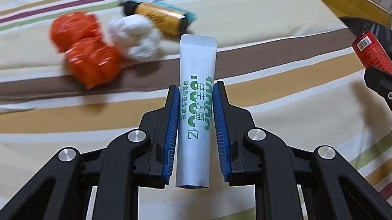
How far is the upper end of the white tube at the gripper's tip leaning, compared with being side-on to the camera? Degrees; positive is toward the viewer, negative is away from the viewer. -18
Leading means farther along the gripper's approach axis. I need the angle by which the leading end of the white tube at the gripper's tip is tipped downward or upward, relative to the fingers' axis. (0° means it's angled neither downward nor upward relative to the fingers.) 39° up.
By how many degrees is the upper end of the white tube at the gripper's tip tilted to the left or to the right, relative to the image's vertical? 2° right.
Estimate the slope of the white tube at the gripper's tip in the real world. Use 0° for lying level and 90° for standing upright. 10°.
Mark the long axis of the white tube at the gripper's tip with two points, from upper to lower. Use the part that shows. (198, 34) and (192, 188)
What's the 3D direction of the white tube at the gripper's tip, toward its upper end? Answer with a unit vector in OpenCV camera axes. x=0.03, y=-0.96, z=0.29
